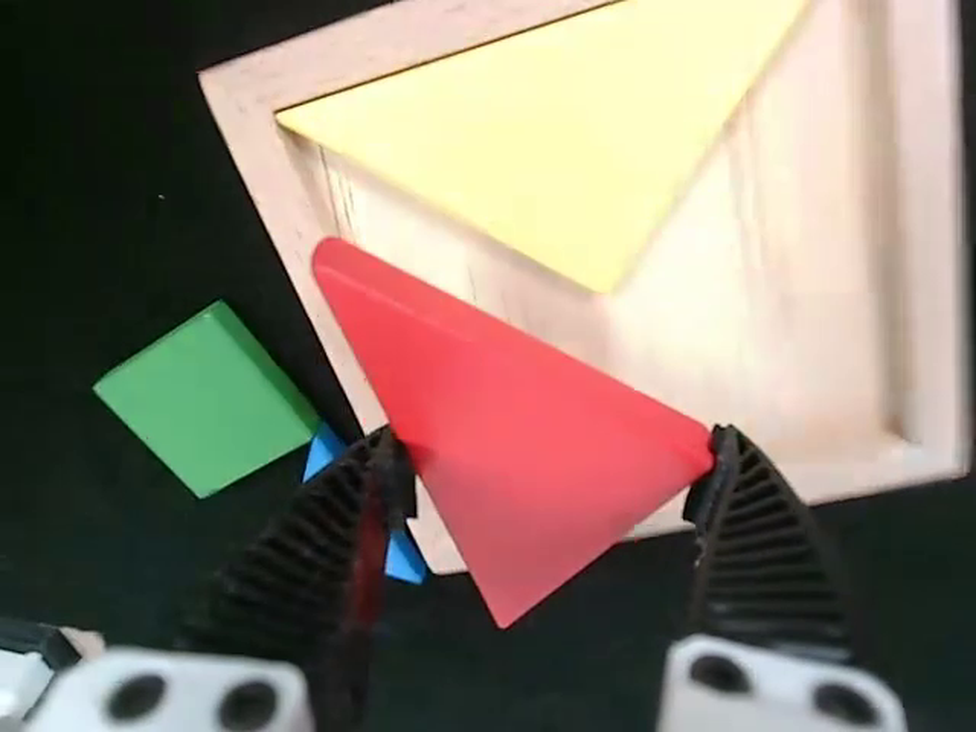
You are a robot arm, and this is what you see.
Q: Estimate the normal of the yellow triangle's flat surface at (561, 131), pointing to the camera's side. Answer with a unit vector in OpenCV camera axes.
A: [0.00, 0.46, -0.89]
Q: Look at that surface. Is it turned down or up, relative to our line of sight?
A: down
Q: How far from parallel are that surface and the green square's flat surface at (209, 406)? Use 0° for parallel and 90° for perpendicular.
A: 2°
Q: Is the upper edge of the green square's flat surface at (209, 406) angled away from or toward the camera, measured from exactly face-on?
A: toward the camera
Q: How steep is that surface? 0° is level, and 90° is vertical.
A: 1°
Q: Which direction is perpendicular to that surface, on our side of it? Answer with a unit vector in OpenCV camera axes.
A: [-0.02, 0.48, -0.88]
